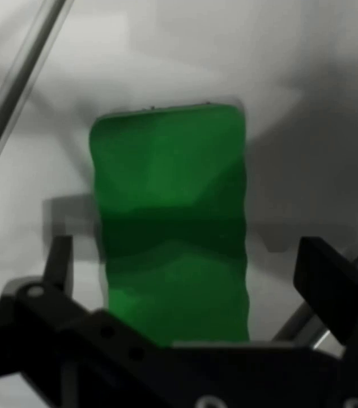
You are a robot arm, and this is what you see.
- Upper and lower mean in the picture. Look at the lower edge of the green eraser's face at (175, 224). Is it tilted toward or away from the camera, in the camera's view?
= away
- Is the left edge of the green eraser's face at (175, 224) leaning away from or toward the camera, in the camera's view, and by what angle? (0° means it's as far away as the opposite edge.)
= 7° toward
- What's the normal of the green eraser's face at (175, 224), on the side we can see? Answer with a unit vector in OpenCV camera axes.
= [0.13, 0.25, -0.96]
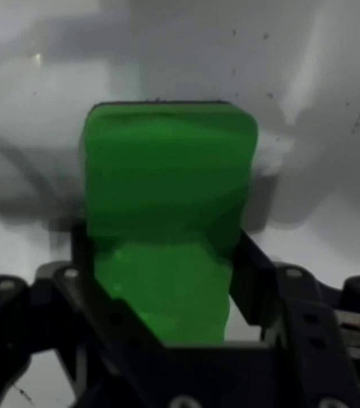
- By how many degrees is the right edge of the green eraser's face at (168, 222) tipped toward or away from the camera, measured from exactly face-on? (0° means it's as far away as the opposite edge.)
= 11° away
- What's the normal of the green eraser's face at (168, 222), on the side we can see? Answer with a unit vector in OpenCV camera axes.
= [0.21, 0.38, -0.90]
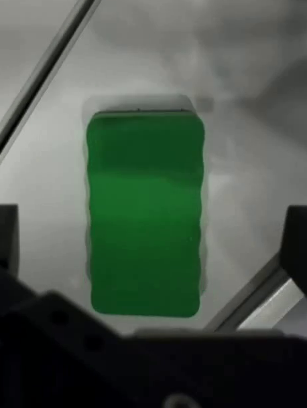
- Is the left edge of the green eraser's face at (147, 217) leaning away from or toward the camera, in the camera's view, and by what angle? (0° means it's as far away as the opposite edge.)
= 1° toward
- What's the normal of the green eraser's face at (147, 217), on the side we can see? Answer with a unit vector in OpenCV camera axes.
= [0.03, 0.32, -0.95]
